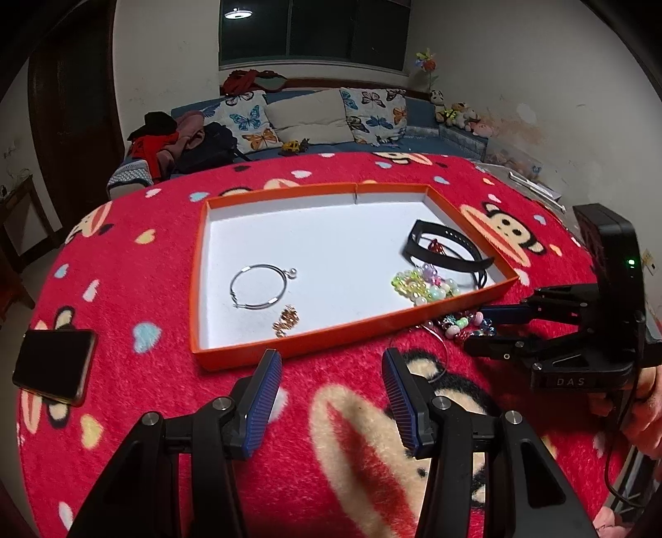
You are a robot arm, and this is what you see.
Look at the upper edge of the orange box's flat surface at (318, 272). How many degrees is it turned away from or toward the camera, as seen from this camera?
away by 44 deg
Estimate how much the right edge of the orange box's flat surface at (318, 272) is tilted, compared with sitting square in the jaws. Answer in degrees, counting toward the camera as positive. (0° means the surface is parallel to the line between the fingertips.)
-4
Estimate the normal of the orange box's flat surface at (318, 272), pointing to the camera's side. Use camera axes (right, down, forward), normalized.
[0.09, -0.71, -0.70]
